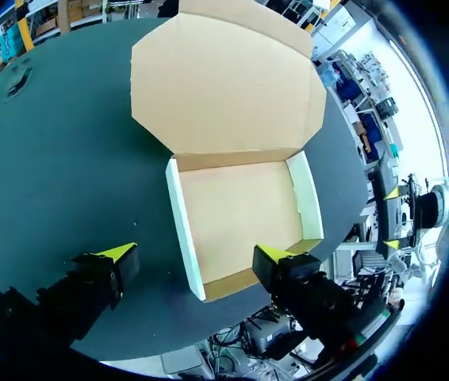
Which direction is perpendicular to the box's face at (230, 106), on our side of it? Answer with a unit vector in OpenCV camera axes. [0.47, 0.51, -0.72]
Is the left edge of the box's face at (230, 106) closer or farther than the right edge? Closer
